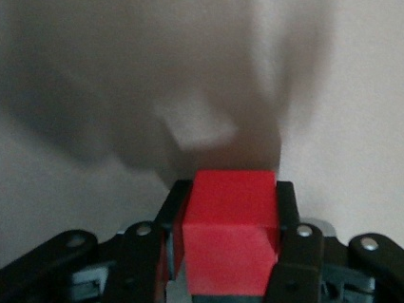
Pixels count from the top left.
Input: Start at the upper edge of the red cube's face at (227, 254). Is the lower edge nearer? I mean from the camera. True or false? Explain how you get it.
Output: Normal (right, down, forward): (-0.18, 0.50, -0.85)
Result: False.
